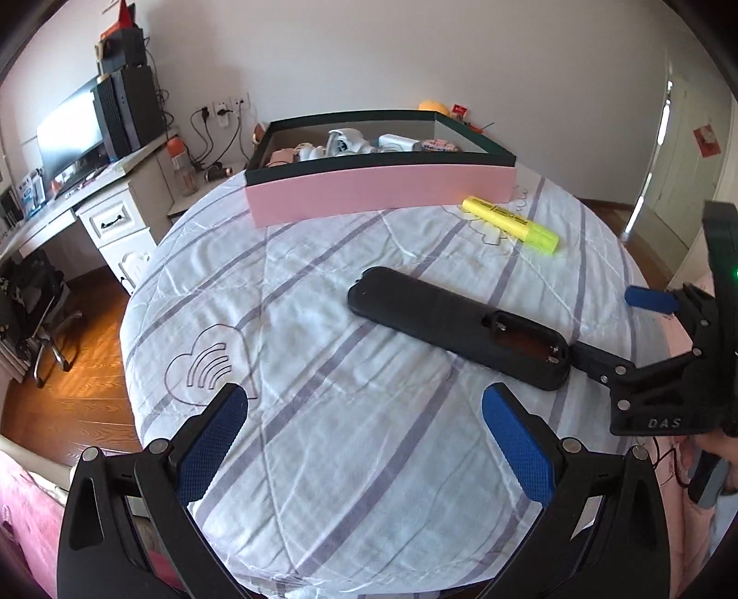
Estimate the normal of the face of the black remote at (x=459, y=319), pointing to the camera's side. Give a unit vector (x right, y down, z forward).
[-0.04, -0.68, -0.73]
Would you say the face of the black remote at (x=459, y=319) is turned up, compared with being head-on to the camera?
Yes
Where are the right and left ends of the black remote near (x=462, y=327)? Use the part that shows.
(x=570, y=372) and (x=351, y=282)
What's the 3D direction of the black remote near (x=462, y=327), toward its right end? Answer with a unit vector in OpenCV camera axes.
[0.86, 0.36, -0.37]
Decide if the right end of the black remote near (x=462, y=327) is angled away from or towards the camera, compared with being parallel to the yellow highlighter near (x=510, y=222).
Away from the camera
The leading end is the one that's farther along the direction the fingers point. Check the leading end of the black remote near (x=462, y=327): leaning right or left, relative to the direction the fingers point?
Left
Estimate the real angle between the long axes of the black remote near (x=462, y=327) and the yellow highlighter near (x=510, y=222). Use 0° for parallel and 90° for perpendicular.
16°
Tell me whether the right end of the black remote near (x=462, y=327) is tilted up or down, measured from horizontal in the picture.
Down
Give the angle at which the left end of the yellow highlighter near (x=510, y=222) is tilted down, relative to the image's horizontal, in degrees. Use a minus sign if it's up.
-27
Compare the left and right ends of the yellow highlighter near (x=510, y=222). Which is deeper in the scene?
The left end
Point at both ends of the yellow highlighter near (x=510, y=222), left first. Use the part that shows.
(x=463, y=200) and (x=555, y=247)
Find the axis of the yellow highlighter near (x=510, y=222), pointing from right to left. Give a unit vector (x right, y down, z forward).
[-0.69, -0.52, 0.51]
